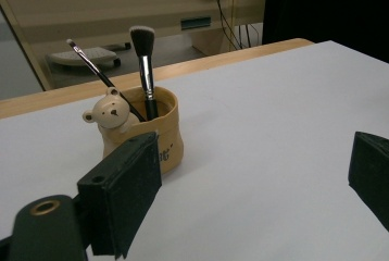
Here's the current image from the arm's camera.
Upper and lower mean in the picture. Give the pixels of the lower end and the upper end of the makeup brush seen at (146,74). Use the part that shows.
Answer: (152,119) and (140,26)
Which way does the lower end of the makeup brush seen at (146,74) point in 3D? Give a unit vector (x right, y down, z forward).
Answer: [0.10, 0.99, 0.14]
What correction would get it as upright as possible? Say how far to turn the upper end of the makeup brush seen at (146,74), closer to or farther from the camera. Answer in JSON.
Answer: {"turn": "closer", "degrees": 32}
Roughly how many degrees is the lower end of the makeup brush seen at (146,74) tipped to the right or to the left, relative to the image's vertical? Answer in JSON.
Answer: {"direction": "right", "degrees": 7}
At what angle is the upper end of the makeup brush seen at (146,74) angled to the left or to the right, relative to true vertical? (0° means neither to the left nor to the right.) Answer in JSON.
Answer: {"direction": "right", "degrees": 3}
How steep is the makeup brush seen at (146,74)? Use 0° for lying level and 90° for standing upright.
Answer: 58 deg
